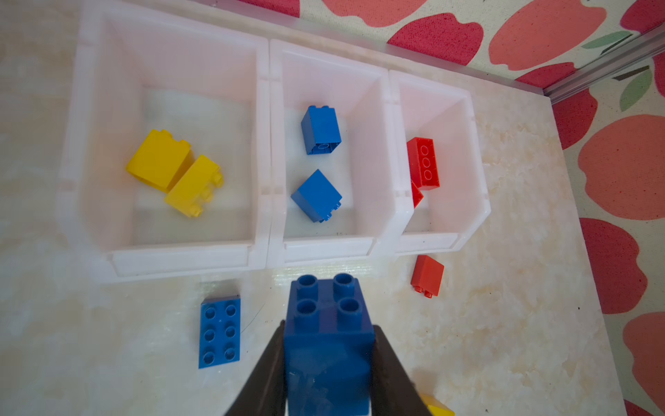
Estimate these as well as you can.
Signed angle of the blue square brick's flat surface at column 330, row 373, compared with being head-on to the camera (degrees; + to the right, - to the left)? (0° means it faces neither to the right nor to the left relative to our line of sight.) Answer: 6
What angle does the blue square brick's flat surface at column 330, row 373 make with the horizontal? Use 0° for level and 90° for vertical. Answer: 27 degrees
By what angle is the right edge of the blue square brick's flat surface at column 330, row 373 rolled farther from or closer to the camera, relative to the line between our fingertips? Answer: 3 degrees farther
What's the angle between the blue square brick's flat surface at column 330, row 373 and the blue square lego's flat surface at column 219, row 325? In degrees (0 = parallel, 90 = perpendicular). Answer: 26 degrees
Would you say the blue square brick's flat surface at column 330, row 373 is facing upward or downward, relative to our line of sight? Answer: down
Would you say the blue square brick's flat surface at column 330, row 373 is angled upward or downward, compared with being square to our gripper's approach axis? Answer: up
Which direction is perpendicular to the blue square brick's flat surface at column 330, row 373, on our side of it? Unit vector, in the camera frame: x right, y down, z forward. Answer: [0.09, 0.19, -0.98]
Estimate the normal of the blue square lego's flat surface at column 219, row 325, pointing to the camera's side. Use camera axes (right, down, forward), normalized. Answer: [0.36, -0.18, -0.92]
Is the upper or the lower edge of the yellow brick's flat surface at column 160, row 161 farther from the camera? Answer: upper
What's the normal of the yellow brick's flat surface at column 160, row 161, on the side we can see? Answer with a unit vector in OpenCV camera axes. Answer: [0.36, -0.17, -0.92]
